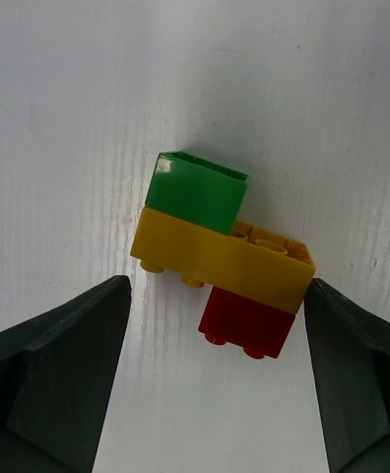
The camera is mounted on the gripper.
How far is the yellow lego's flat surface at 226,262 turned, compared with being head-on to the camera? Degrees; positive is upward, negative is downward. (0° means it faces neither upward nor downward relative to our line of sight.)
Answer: -16
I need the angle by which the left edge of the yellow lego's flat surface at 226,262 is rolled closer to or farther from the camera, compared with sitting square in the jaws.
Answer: 0 degrees
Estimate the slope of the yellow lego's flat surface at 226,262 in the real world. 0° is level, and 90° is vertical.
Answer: 4 degrees
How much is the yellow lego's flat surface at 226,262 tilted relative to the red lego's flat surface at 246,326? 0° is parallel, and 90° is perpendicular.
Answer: 5 degrees
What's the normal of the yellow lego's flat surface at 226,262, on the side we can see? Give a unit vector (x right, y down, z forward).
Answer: (-0.10, 0.21, -0.97)
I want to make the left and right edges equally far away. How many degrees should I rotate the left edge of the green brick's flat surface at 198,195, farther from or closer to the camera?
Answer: turn it closer to the camera by 6 degrees
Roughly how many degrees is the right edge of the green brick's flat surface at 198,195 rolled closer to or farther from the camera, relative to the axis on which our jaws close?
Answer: closer by 1 degree
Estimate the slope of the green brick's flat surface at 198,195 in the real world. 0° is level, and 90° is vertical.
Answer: 4 degrees
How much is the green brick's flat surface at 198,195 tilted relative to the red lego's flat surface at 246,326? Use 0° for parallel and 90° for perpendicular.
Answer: 5 degrees
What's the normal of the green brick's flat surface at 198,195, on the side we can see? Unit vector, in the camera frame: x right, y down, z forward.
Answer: (-0.11, 0.20, -0.97)
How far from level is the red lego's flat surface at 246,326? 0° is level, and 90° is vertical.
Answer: 2 degrees
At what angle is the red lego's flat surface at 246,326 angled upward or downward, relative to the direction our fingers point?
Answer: up by 34 degrees
